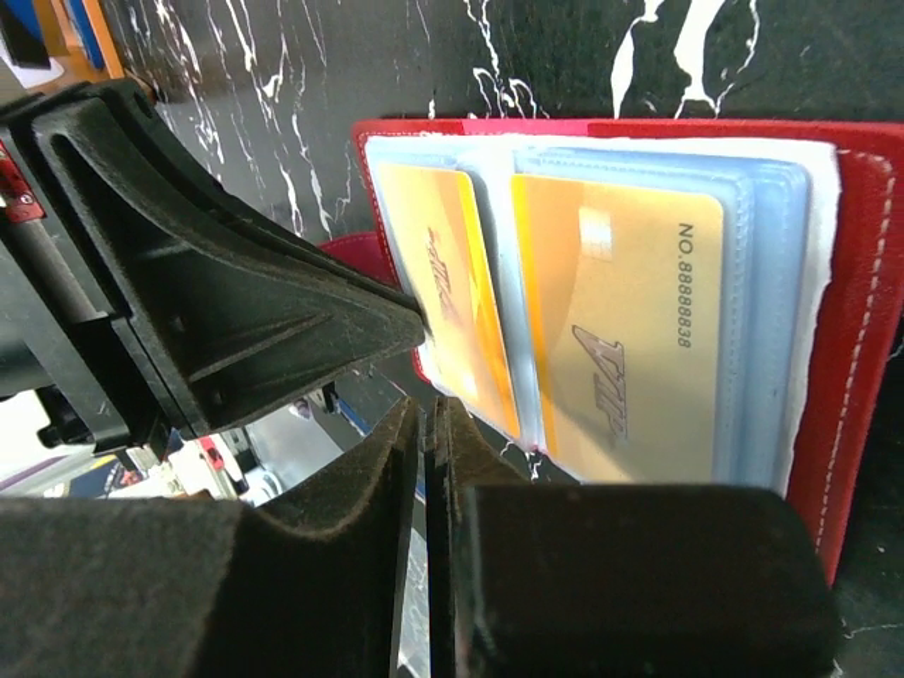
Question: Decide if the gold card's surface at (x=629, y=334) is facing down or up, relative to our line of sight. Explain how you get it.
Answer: Normal (right, down, forward): (-0.80, 0.41, -0.44)
Result: down

